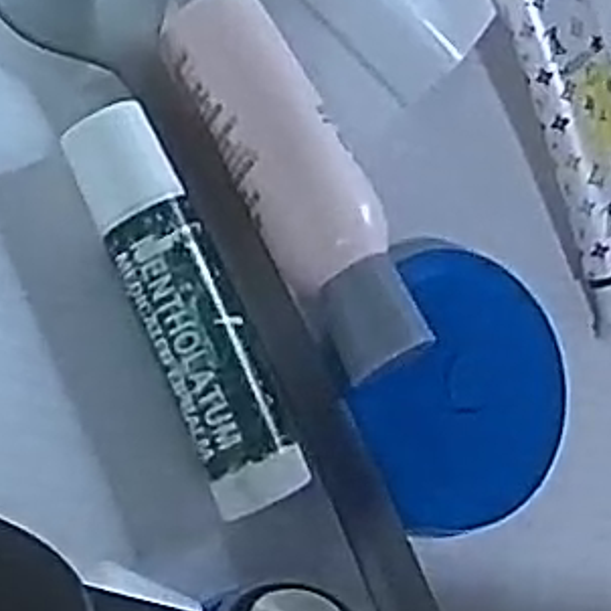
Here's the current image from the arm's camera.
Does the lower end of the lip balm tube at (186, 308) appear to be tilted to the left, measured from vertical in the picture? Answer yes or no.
no
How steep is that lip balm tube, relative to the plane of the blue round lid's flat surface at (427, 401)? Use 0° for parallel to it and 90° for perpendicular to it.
1°
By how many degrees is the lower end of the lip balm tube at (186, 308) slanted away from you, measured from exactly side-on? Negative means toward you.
-6
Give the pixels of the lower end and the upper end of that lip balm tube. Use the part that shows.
(269, 505) and (94, 113)
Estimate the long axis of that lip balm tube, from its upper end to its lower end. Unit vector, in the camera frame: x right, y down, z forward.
x=0.45, y=0.89, z=-0.06
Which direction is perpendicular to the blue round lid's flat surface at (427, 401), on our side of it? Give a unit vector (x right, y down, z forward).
x=0.46, y=-0.27, z=-0.85
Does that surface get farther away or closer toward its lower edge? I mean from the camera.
closer
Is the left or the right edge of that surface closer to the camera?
left
